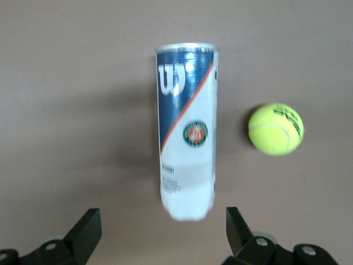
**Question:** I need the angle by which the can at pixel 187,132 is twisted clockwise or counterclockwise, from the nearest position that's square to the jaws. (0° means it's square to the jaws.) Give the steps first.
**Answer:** Ends: lower 186,220; upper 187,43
Axis, upper to lower (right, down, forward): (0.01, 0.96, 0.27)
Fingers: (0.00, -0.11, 0.99)
Result: 0°

